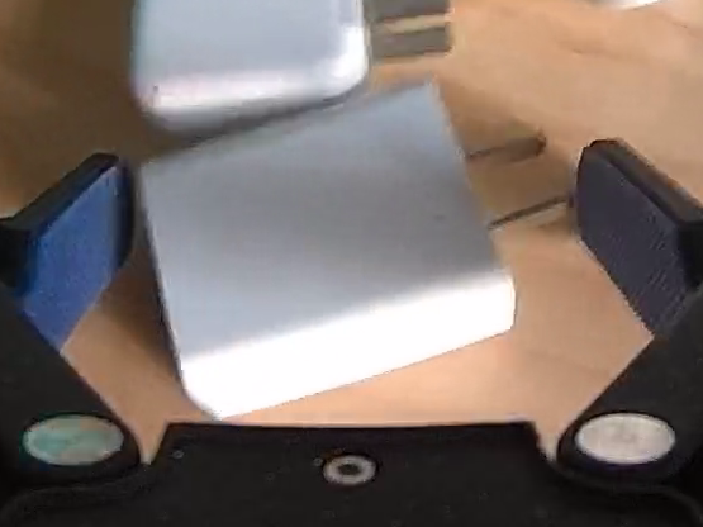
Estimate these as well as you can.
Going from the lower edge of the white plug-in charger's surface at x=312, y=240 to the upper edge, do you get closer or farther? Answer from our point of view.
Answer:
Farther
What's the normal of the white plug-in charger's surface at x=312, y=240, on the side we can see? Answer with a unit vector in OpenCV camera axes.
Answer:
(-0.14, -0.31, -0.94)
